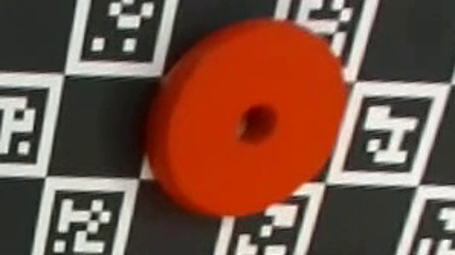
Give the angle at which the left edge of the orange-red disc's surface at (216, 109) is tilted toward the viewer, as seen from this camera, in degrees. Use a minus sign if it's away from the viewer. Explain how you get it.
Normal (right, down, forward): x=0.46, y=0.11, z=-0.88
Result: 27
